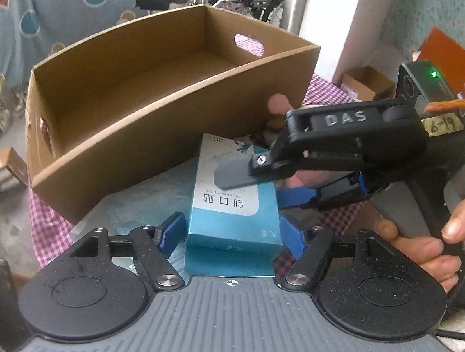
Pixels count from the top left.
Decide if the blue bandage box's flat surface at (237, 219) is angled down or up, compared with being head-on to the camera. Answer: Up.
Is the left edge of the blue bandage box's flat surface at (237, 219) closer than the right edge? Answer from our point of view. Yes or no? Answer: Yes.
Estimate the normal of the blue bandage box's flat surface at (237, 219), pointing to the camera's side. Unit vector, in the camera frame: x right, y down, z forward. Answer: (0.25, -0.62, -0.74)
